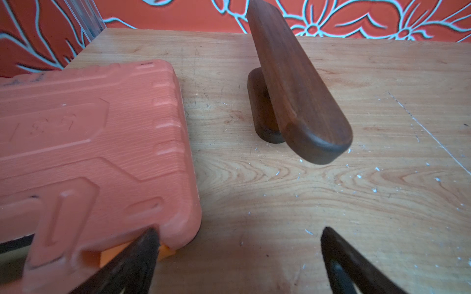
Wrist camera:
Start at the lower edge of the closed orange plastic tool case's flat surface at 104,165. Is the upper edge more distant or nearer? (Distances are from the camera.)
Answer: More distant
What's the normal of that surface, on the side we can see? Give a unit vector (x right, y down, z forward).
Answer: (0.04, -0.58, -0.81)
